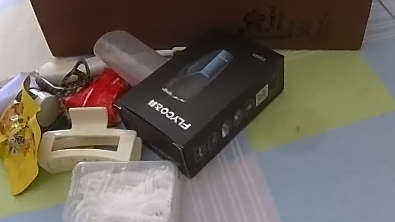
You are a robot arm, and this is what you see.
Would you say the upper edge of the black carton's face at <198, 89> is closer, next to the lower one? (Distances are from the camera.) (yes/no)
no
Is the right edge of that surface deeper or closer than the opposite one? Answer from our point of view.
closer
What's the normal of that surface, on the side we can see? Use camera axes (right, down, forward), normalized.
(-0.11, -0.67, -0.73)
